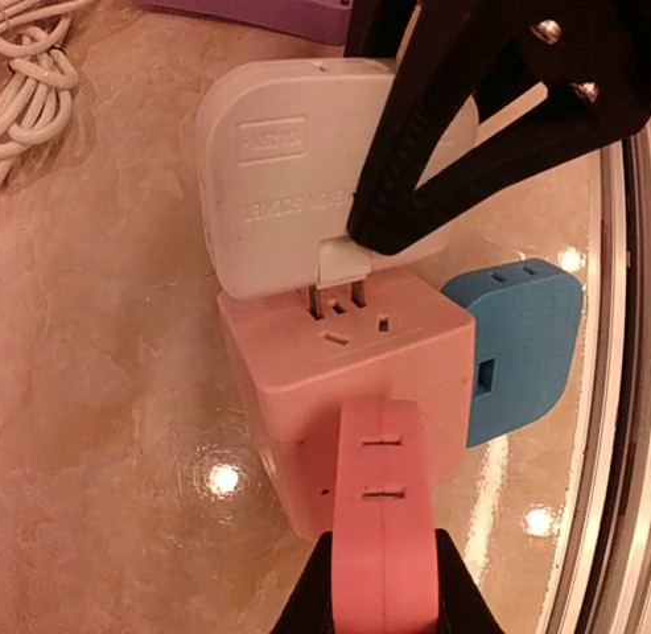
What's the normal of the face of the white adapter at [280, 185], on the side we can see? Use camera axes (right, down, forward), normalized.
x=0.35, y=0.60, z=-0.72

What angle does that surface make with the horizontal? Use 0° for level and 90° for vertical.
58°

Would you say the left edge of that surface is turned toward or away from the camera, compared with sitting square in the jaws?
toward

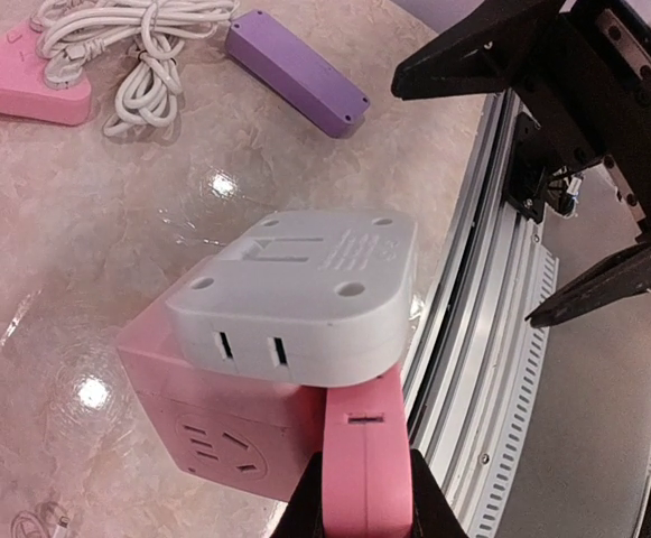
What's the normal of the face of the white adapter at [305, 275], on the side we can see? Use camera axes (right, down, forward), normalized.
x=-0.11, y=-0.89, z=-0.45

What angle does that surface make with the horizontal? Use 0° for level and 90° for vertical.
51°

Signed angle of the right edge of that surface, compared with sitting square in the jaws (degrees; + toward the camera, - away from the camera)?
3

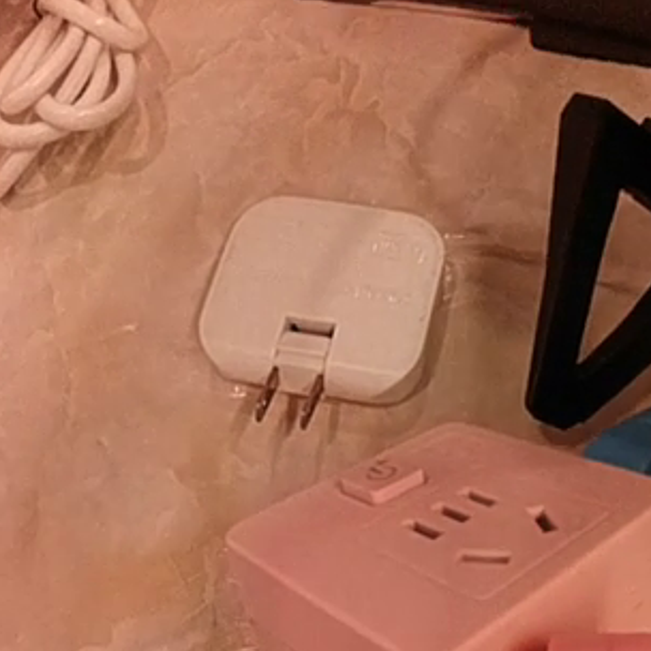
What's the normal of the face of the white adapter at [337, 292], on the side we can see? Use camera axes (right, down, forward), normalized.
x=-0.14, y=-0.45, z=-0.88

